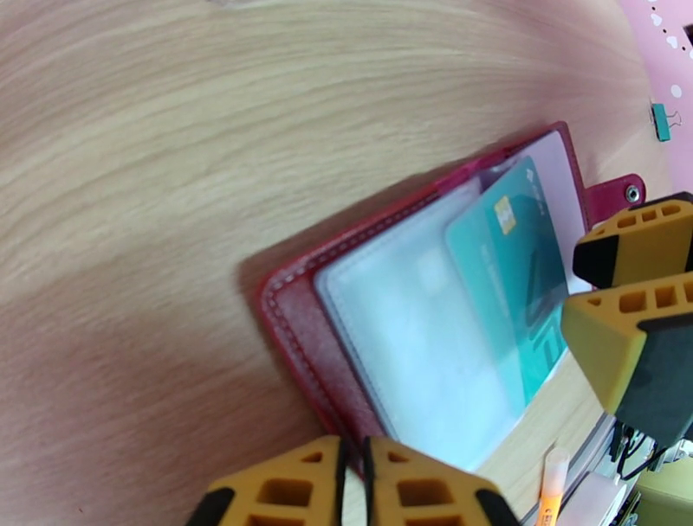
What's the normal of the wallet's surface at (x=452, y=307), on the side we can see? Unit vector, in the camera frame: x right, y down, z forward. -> x=0.47, y=0.01, z=-0.88
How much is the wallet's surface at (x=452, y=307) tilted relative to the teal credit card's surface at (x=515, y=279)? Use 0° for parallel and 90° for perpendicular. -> 1 degree.
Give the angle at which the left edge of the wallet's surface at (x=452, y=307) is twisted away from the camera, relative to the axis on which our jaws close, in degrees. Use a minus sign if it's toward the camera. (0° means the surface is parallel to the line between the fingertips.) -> -28
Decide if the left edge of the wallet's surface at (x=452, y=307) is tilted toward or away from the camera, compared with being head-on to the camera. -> Toward.
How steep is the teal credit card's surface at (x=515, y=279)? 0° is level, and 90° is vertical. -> 3 degrees.
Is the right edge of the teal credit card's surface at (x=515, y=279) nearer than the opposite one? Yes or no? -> No.
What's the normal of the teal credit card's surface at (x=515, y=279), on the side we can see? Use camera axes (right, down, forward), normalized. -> x=0.48, y=0.01, z=-0.88
